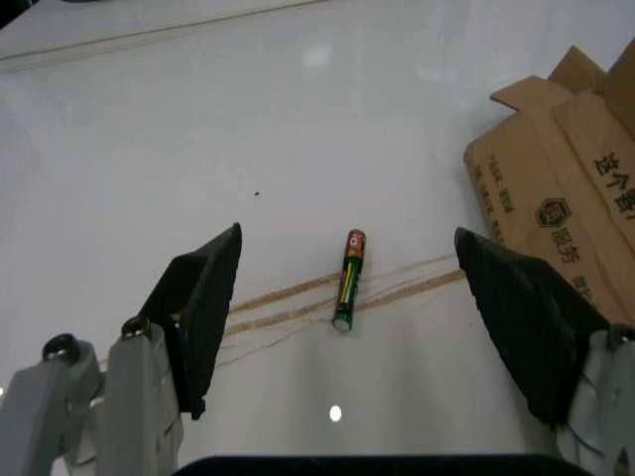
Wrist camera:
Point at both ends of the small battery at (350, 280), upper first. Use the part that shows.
(359, 230) and (341, 331)
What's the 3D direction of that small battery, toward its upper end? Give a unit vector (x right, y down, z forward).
x=0.26, y=-0.78, z=0.57
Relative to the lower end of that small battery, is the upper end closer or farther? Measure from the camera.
Farther.
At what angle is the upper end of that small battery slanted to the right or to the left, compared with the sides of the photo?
10° to the right.
